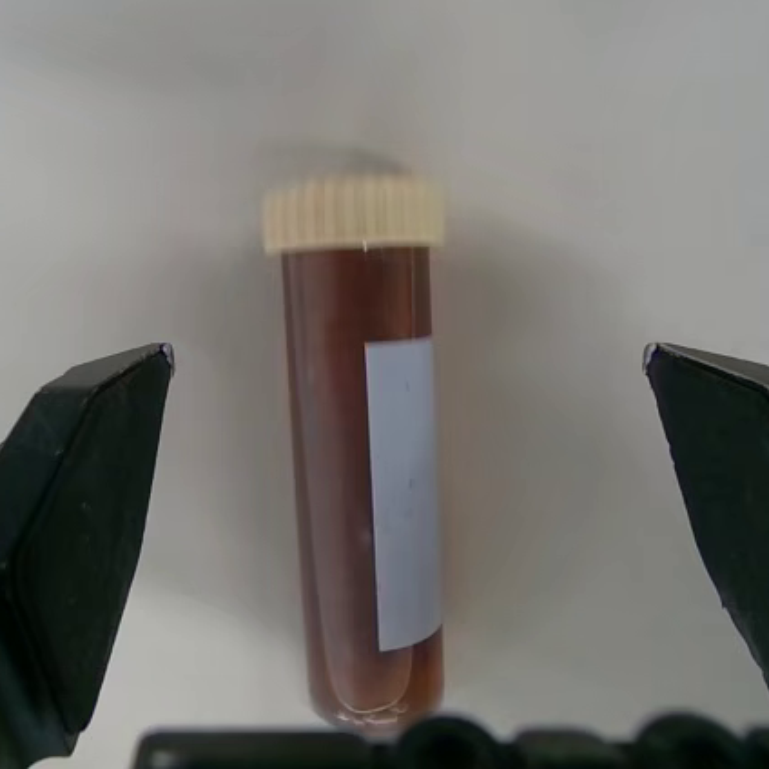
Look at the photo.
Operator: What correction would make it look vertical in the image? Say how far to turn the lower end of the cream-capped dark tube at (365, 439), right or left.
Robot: turn it 4° left
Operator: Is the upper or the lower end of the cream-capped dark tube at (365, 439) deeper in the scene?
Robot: lower
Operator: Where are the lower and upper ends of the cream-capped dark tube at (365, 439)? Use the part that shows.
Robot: (386, 730) and (346, 176)
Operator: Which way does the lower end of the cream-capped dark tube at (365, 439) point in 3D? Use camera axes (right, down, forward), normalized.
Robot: (0.07, 0.98, 0.17)
